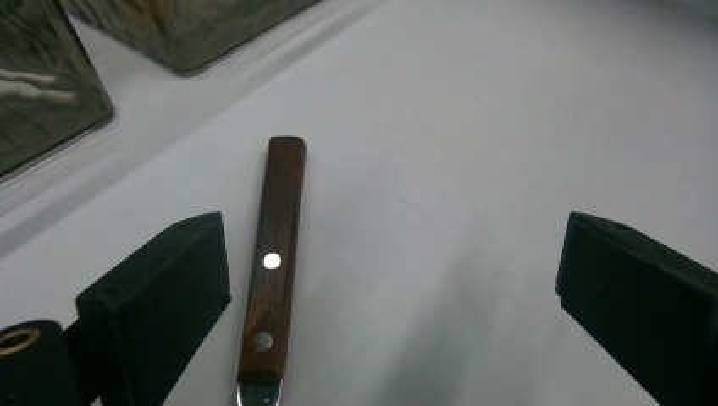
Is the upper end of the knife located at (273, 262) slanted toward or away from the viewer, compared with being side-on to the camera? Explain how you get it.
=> Ends: upper (287, 136); lower (259, 405)
Axis, lower to upper (right, down, forward): (-0.04, -0.81, 0.58)
Result: away
